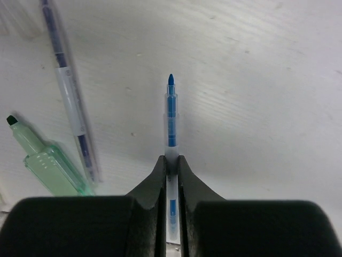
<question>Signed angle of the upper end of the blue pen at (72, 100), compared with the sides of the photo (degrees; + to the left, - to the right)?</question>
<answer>15</answer>
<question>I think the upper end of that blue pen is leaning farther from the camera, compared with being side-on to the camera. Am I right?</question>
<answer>No.</answer>
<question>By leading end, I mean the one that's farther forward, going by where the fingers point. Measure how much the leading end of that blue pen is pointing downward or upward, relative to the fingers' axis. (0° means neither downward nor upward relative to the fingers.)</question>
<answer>Up by 66 deg.</answer>
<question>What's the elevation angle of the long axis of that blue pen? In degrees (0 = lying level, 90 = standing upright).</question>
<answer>0 deg.</answer>
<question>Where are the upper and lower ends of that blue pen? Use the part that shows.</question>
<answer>(46, 0) and (94, 184)</answer>
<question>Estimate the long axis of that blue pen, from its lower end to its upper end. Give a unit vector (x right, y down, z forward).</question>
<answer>x=-0.05, y=-0.90, z=-0.43</answer>
